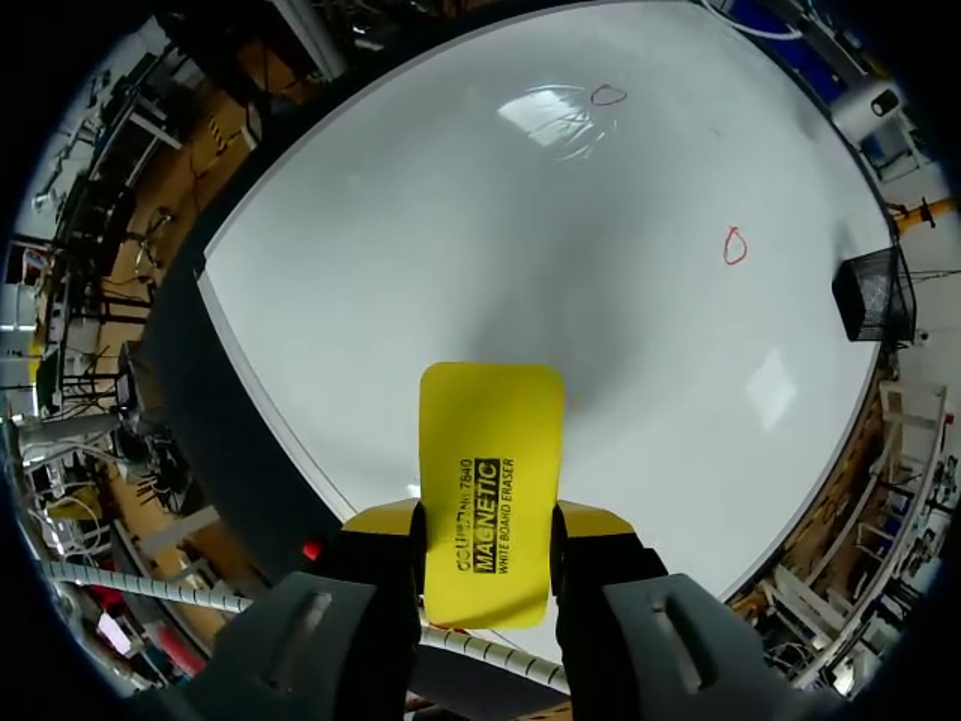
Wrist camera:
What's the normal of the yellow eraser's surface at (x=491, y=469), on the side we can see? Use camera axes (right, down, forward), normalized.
x=0.04, y=-0.17, z=-0.98
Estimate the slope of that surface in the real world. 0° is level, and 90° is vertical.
12 degrees.
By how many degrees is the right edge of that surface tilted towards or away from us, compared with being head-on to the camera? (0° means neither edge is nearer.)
5 degrees away.
